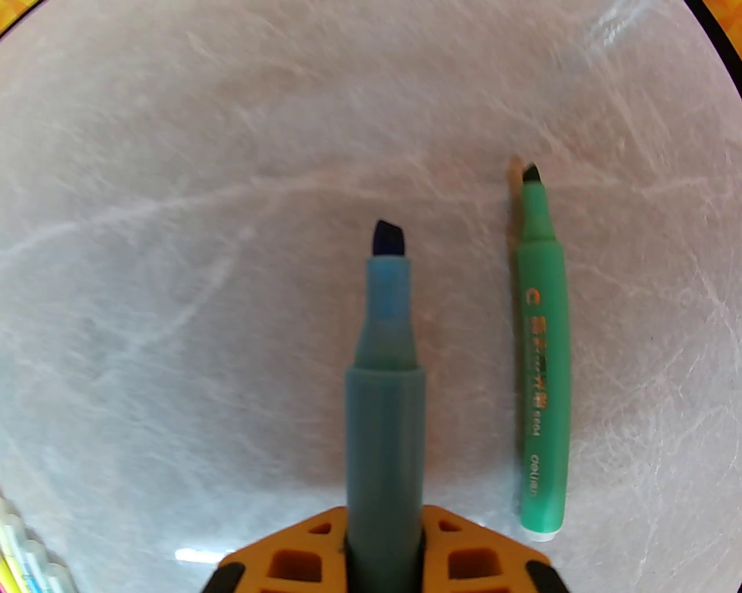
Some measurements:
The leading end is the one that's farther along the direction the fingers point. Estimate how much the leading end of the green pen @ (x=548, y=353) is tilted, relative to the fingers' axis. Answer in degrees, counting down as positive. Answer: -61
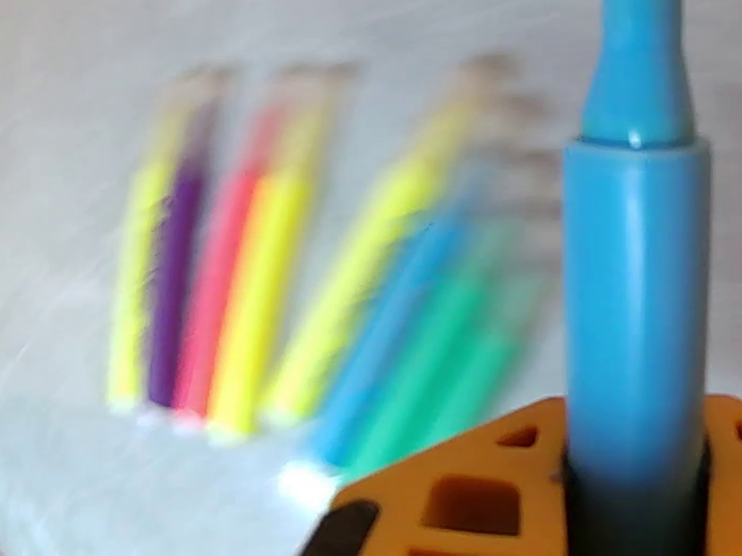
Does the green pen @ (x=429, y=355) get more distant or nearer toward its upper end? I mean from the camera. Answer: Nearer
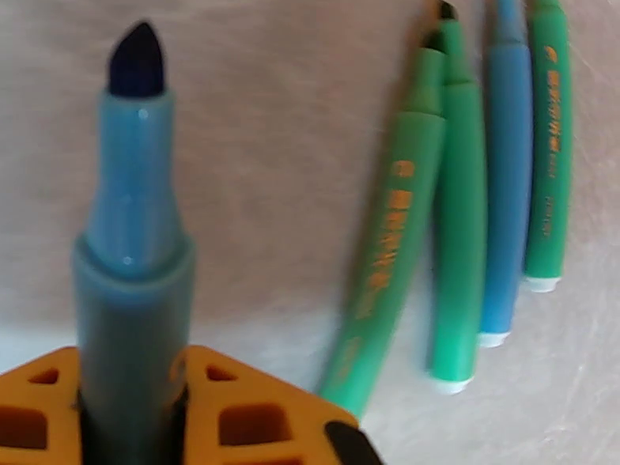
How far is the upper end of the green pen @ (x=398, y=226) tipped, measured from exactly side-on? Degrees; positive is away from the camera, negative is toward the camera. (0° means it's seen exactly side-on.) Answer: -1
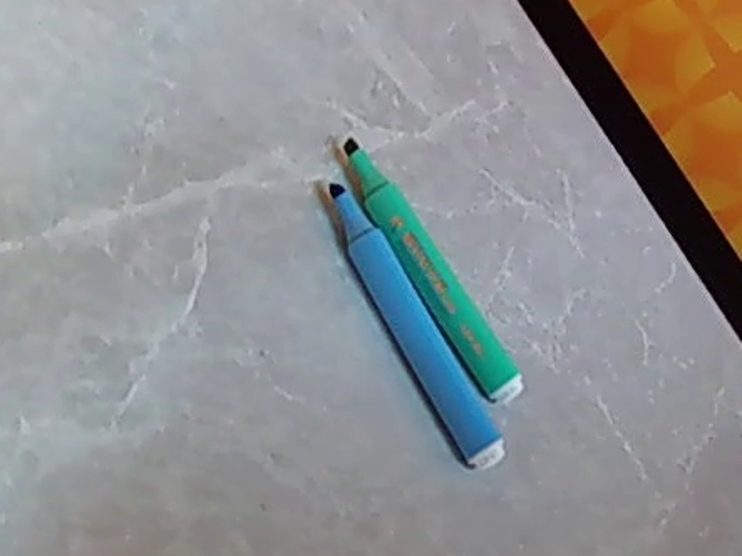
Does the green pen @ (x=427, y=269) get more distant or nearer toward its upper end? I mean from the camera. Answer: More distant
